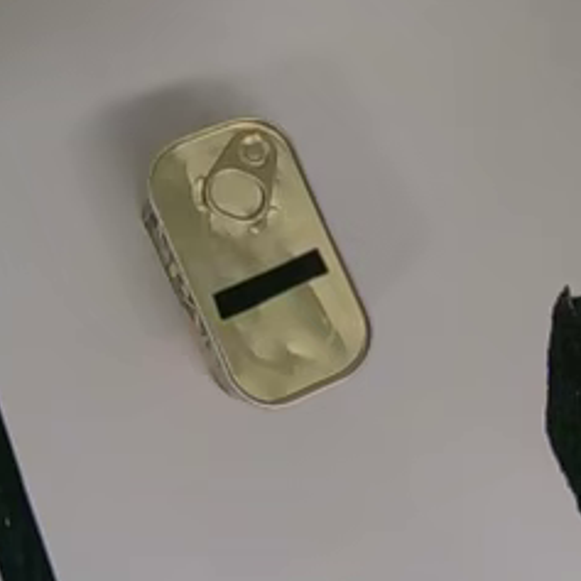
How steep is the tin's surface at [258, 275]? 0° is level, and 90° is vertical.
2 degrees.
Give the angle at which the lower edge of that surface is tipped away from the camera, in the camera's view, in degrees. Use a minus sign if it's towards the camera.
-8
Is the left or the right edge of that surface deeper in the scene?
The right edge.
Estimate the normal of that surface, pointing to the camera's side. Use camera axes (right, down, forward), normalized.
(0.20, -0.12, -0.97)
